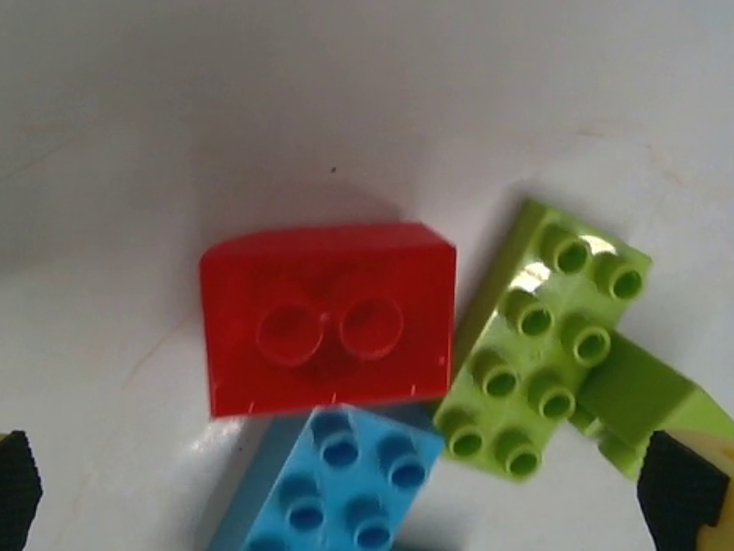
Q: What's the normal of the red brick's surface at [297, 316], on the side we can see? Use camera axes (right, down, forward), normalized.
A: (0.24, 0.29, -0.92)
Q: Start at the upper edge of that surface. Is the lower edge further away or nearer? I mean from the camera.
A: further away
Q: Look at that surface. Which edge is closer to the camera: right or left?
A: the left edge
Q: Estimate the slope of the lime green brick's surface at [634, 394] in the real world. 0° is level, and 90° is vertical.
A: 87 degrees
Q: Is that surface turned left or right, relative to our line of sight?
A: left
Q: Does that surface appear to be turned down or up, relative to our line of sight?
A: up
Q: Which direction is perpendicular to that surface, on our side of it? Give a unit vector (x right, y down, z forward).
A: (-0.64, -0.62, -0.45)
